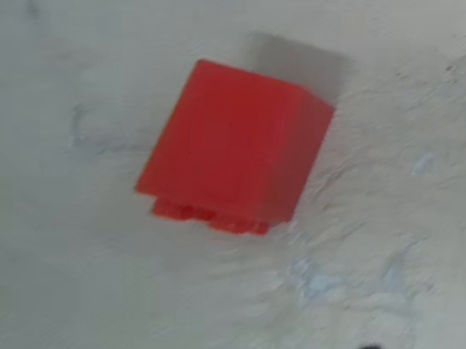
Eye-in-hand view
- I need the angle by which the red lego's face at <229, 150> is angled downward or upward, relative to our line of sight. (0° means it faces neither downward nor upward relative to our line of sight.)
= up by 11 deg
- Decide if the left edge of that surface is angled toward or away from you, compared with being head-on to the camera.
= away
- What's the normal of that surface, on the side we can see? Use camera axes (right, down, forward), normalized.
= (-0.40, -0.14, -0.91)
